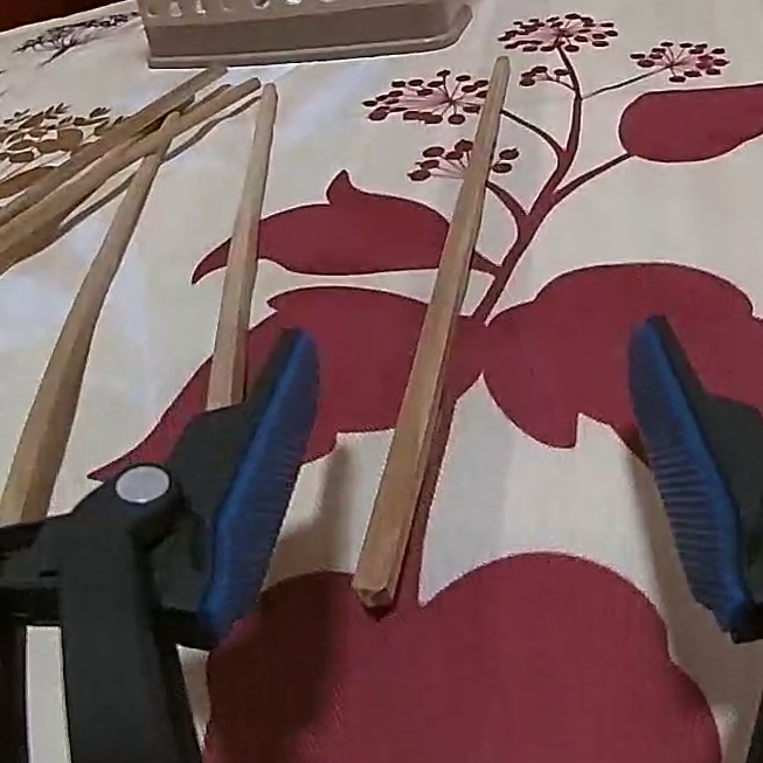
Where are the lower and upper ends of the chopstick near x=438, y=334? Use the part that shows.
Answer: x=370, y=608 and x=505, y=57
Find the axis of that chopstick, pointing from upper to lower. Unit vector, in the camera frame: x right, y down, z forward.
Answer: [-0.22, 0.72, -0.66]
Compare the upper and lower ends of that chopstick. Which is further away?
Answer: The upper end
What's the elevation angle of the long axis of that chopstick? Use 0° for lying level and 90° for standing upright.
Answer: 1°
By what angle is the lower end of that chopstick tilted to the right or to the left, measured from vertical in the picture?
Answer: 14° to the left
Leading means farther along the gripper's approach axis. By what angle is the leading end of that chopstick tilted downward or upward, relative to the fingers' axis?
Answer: 14° upward
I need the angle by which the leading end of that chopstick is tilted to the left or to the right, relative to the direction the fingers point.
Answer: 8° to the right
